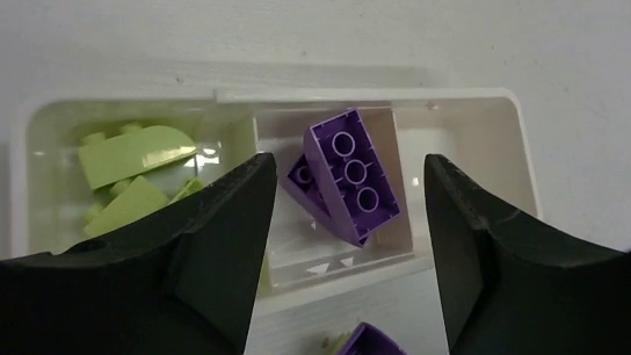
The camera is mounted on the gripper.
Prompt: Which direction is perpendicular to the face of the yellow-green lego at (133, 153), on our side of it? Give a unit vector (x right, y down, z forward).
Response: x=0.41, y=-0.10, z=-0.91

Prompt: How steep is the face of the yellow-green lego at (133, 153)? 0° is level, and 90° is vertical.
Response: 0°.

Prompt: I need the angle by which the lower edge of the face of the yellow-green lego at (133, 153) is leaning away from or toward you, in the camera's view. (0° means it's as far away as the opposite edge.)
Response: 8° toward me.

